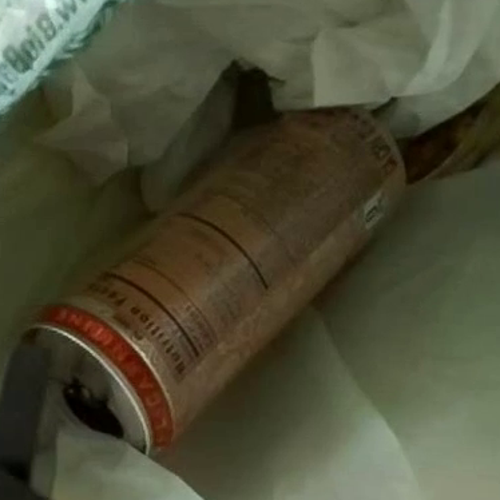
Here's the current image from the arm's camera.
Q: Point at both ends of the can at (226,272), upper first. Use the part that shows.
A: (376,120) and (79,420)
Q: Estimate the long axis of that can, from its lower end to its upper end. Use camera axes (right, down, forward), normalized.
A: (0.54, -0.55, 0.64)
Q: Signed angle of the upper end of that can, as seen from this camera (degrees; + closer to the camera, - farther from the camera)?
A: -40
